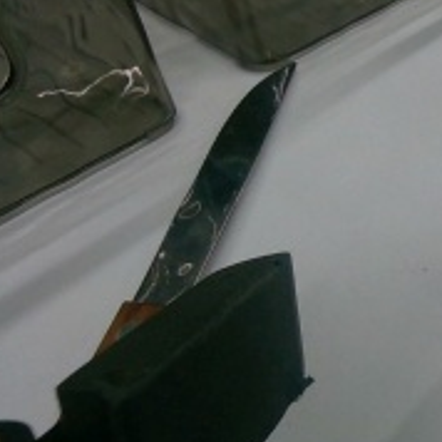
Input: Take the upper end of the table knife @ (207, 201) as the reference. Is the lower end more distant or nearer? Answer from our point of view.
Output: Nearer
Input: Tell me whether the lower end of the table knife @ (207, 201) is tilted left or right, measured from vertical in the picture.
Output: Left
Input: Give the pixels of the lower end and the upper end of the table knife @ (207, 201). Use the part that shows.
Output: (121, 358) and (286, 59)
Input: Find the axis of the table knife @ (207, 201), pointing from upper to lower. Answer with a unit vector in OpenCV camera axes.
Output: [-0.34, 0.73, -0.59]
